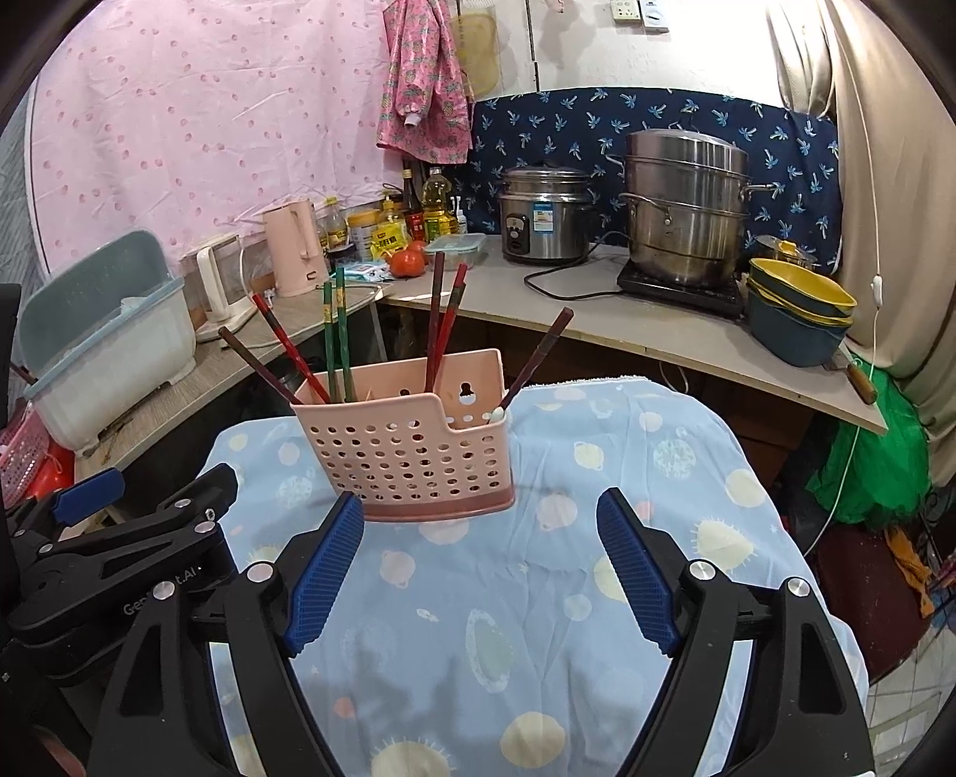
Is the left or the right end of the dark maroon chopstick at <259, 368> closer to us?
Left.
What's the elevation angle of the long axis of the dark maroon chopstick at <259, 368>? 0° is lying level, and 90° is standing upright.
69°.
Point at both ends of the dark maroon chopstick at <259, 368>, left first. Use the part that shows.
<220, 328> and <300, 406>
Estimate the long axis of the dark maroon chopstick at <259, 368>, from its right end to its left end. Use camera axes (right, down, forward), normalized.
[-0.40, -0.62, -0.67]
